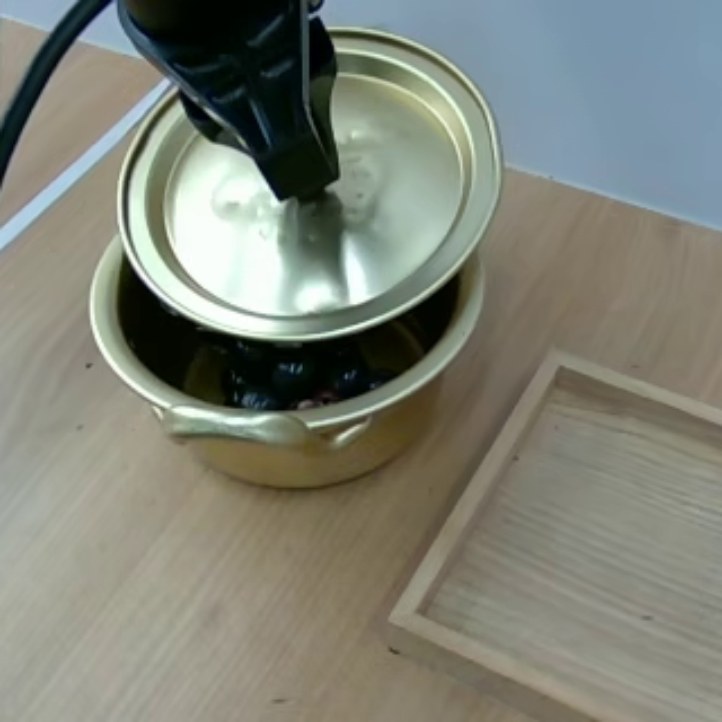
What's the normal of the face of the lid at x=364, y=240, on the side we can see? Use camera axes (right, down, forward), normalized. [-0.18, -0.48, -0.86]
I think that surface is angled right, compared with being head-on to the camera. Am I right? no
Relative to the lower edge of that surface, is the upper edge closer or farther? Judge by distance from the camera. farther
